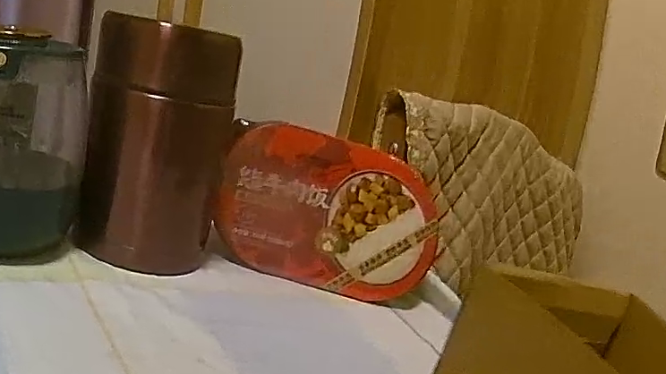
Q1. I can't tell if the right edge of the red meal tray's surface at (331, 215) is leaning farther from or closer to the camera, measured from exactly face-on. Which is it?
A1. Farther from the camera.

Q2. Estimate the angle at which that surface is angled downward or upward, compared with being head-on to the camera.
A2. Downward by 3 deg.

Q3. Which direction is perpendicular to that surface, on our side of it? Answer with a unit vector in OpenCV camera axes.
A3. x=0.26, y=0.01, z=-0.97

